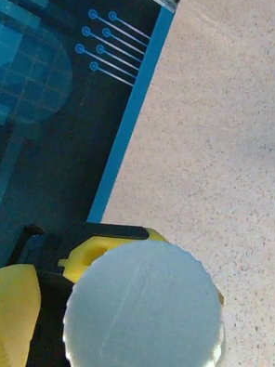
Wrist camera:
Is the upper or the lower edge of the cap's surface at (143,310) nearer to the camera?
lower
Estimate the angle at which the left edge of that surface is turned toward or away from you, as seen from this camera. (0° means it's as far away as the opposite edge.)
8 degrees away
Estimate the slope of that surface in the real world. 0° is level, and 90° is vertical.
45 degrees
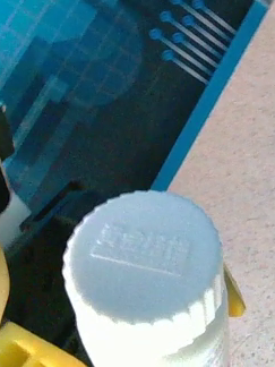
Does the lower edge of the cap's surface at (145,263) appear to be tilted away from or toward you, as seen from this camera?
toward
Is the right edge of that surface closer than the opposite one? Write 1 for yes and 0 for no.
1
